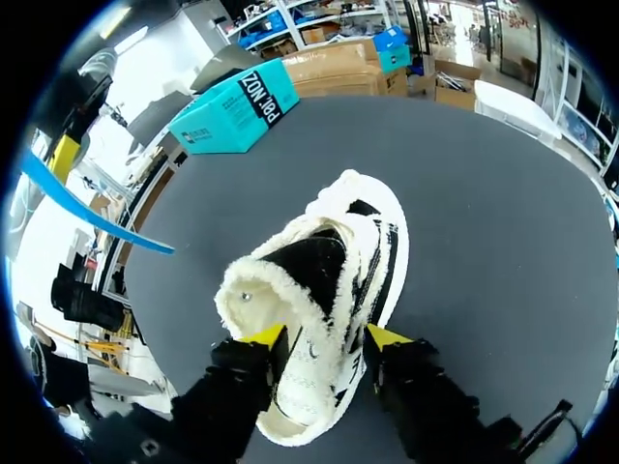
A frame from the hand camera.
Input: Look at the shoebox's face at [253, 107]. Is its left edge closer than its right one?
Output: Yep
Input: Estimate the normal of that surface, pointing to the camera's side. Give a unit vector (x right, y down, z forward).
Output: (0.80, 0.33, -0.50)
